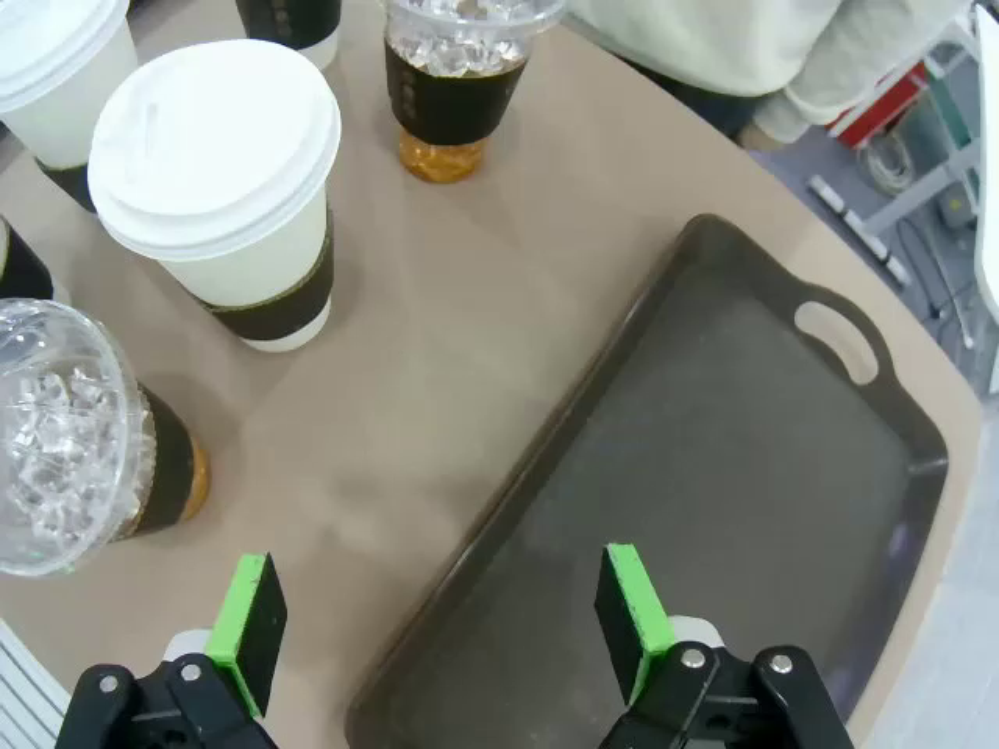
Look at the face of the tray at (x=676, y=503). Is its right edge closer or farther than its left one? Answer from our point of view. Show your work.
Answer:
Normal (right, down, forward): (0.18, -0.24, -0.95)
Result: farther
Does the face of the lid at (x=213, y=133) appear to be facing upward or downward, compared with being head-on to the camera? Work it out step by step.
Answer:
Normal (right, down, forward): (0.24, -0.25, -0.94)
Result: upward
